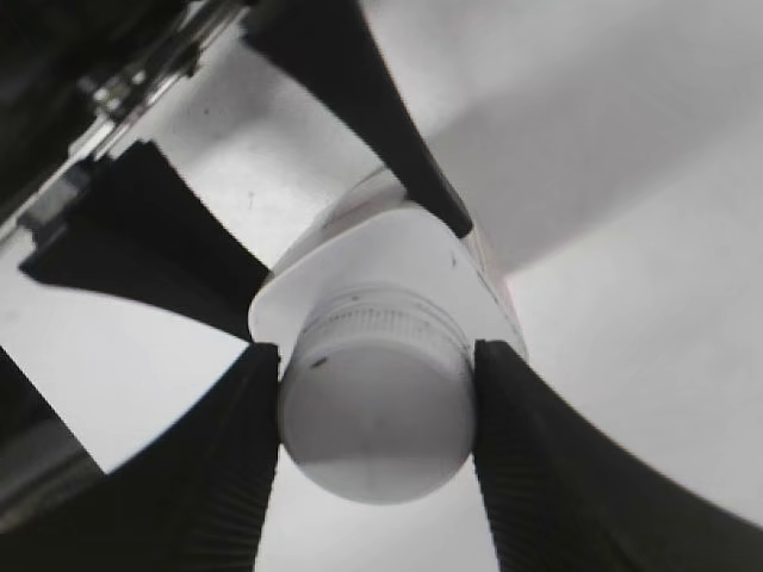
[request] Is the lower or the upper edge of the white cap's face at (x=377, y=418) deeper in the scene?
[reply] Lower
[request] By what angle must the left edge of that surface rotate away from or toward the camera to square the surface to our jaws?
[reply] Turn it 7° toward the camera
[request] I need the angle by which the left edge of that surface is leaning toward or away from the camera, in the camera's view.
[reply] 6° away
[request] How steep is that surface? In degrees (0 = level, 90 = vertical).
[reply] 5°
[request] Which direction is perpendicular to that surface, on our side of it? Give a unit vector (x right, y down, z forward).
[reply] [-0.09, 0.26, -0.96]
